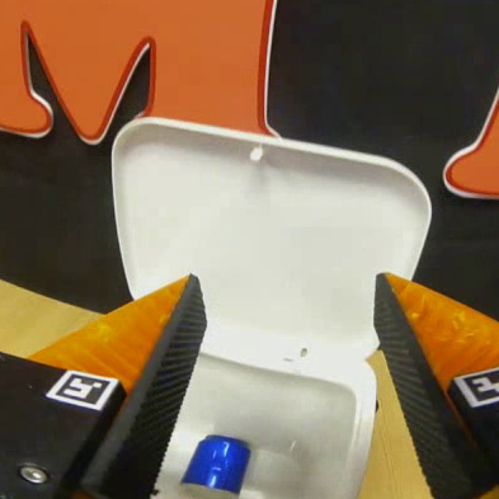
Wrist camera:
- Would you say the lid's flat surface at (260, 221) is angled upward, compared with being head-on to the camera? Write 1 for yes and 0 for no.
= 0
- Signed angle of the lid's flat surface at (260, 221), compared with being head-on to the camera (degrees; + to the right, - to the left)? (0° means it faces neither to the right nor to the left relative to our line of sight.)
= -19
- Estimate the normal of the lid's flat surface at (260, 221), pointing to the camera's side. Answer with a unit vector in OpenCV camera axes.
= (-0.28, 0.63, -0.72)
